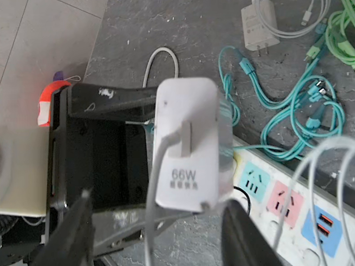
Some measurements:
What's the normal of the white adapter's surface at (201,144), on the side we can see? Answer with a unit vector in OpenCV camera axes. (-0.26, -0.08, -0.96)
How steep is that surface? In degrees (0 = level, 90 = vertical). 28 degrees.
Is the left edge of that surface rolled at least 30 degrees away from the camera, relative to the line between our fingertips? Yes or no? No.
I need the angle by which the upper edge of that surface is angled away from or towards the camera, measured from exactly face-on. 2 degrees away.
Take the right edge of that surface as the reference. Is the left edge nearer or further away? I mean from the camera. Further away.
